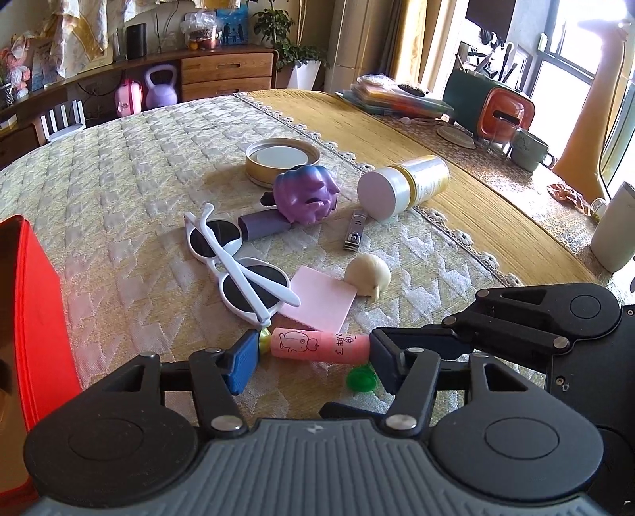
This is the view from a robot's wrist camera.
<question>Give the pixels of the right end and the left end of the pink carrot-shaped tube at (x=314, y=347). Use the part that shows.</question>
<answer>(x=370, y=351) and (x=259, y=340)</answer>
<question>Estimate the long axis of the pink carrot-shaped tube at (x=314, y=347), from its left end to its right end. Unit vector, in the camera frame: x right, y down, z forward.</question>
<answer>[0.98, 0.05, -0.17]</answer>
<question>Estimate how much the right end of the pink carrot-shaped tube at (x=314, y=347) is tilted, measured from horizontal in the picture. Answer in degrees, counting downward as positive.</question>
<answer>6</answer>
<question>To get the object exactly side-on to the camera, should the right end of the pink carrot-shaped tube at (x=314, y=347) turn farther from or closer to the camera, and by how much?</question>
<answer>turn it 9 degrees farther from the camera</answer>
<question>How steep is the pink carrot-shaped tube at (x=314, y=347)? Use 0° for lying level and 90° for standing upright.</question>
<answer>13 degrees</answer>
